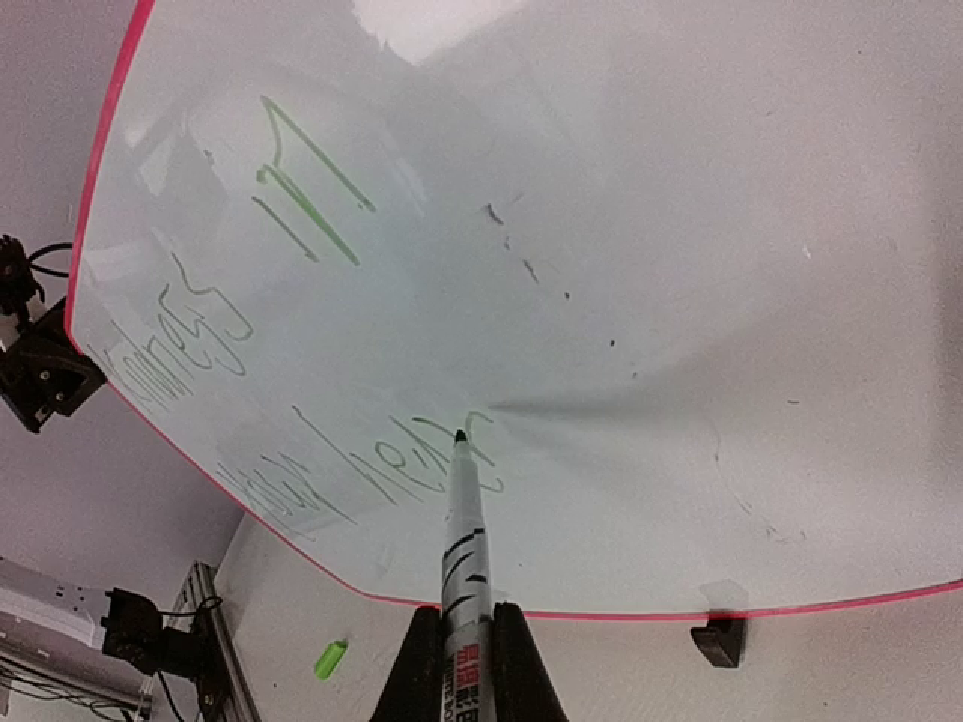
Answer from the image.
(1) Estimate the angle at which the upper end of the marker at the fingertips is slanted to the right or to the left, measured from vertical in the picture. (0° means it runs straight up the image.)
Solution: 0°
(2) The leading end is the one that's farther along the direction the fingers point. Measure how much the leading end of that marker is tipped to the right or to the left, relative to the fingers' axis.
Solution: 1° left
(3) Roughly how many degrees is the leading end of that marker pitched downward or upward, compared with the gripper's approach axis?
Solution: 5° down
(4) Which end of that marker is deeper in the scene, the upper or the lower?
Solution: upper
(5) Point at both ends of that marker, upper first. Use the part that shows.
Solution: [465, 430] and [467, 721]
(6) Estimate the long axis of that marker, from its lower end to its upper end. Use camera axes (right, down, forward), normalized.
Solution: [-0.03, -0.37, 0.93]
